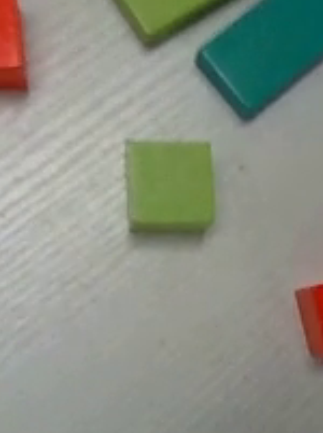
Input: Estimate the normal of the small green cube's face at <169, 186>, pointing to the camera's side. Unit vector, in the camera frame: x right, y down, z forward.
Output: (0.06, -0.15, -0.99)
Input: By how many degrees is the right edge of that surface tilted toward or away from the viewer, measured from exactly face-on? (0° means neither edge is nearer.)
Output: 4 degrees away from the viewer
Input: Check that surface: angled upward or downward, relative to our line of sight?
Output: upward
